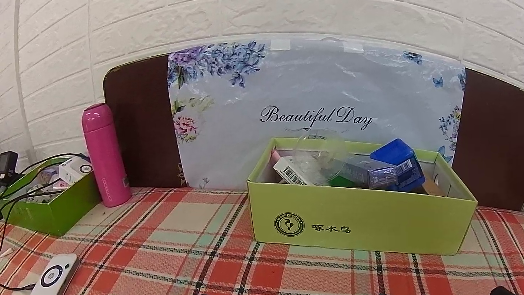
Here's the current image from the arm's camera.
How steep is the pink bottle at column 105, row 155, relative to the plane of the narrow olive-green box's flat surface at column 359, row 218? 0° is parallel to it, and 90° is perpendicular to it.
6 degrees
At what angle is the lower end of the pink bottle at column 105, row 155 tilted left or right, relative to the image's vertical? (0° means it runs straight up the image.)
Right by 13 degrees
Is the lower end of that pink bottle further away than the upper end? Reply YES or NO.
YES
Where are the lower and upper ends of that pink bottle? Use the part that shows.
column 118, row 205 and column 95, row 104
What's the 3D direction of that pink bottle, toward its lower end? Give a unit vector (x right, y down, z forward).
(0.05, 0.96, 0.26)
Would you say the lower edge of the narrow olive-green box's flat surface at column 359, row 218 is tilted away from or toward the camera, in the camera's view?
Away from the camera
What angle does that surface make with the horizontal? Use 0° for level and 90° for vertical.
89 degrees
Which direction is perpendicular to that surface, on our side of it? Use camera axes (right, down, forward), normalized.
(-0.22, 0.37, -0.90)
